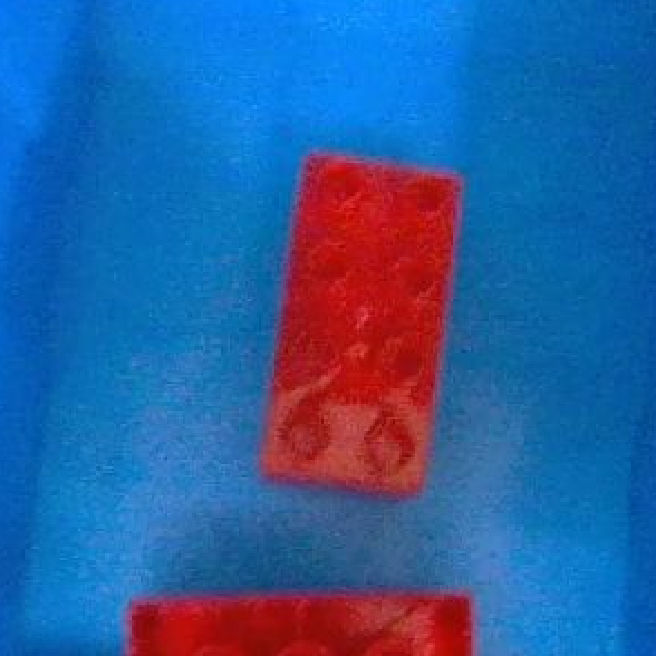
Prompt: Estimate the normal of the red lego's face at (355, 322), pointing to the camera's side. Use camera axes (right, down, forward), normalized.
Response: (0.05, -0.27, -0.96)

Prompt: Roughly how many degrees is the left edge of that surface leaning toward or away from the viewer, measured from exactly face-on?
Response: 5 degrees toward the viewer

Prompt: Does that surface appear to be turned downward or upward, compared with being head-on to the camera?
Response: upward

